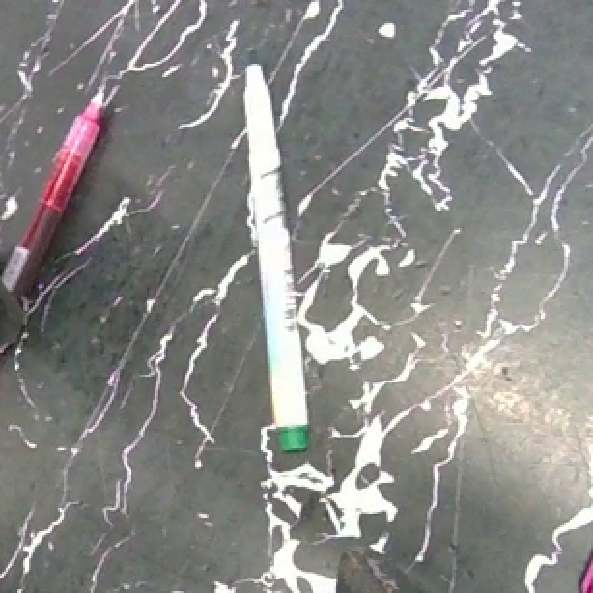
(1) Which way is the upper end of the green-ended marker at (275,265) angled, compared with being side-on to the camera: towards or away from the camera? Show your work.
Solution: Ends: upper (254,62); lower (294,451)
Axis, lower to upper (right, down, forward): (-0.11, -0.96, 0.24)
Result: Away.
